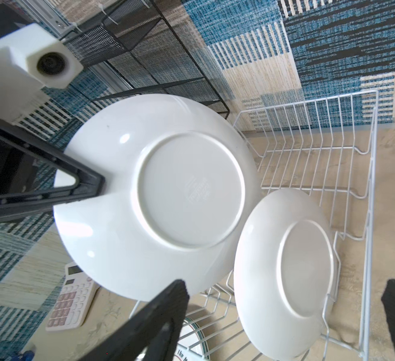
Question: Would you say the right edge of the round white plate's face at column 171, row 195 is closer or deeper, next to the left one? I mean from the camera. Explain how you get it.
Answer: Normal (right, down, forward): [0.25, -0.03, -0.97]
Result: deeper

